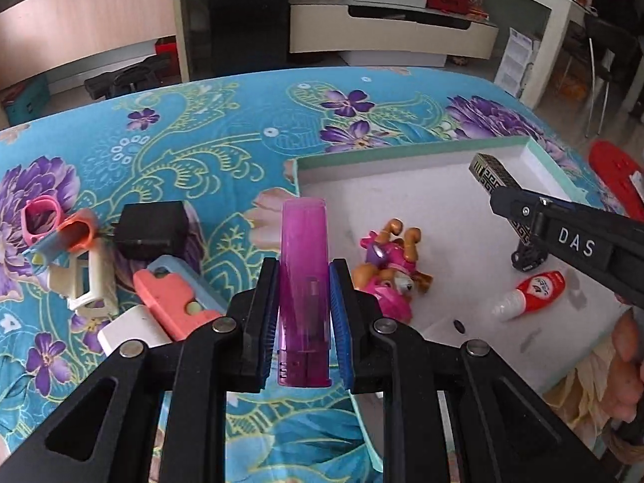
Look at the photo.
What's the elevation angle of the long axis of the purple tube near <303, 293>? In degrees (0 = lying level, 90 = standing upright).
9 deg

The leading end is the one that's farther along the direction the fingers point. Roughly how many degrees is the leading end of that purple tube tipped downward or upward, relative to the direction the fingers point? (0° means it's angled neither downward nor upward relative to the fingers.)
upward by 41 deg

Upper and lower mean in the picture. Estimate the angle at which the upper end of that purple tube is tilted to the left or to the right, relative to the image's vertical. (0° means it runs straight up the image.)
to the right by 2 deg

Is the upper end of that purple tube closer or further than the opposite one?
further

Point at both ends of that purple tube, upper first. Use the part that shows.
<307, 198> and <299, 387>

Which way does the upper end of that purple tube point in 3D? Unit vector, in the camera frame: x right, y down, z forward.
(0.01, -0.91, 0.40)

